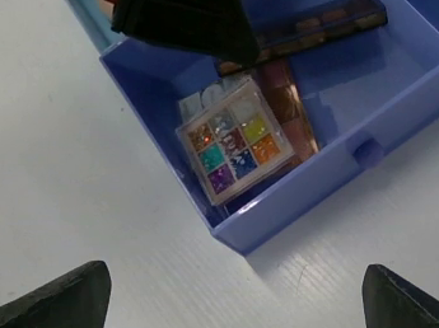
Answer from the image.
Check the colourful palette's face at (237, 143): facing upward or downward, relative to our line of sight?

up

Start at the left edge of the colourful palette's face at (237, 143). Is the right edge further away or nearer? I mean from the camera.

nearer

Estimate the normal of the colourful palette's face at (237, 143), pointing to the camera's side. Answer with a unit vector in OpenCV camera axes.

x=-0.47, y=-0.36, z=-0.81

